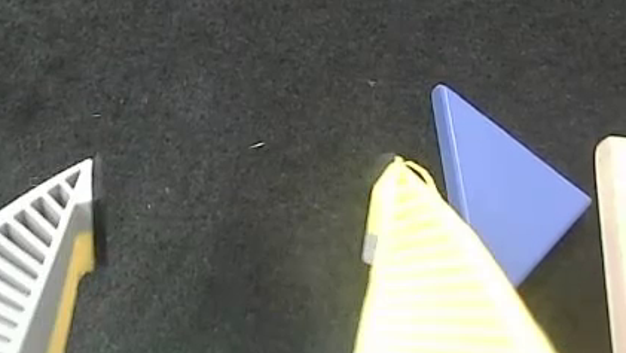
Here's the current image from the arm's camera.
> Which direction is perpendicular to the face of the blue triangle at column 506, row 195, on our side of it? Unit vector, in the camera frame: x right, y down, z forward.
x=0.17, y=-0.40, z=-0.90
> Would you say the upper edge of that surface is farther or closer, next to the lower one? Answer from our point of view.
farther
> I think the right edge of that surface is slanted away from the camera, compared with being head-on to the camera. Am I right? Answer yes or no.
yes
